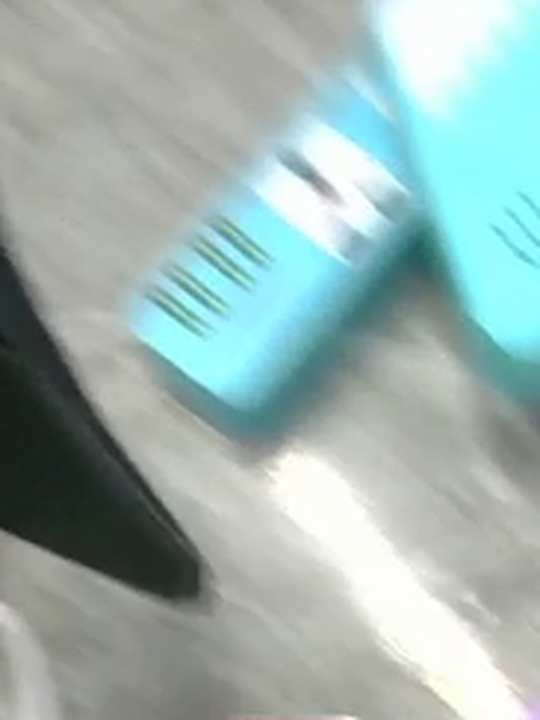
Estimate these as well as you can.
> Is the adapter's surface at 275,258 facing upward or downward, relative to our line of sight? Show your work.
Normal (right, down, forward): [-0.15, -0.45, -0.88]
Result: Up.
